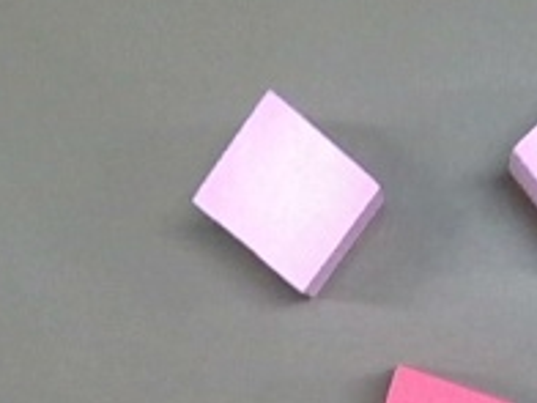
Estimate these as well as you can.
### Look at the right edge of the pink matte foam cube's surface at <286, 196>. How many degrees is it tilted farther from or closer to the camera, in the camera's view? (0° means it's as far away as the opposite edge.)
9 degrees closer to the camera.

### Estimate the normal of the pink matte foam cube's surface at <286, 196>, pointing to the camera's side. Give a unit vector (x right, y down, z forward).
[-0.17, -0.12, -0.98]

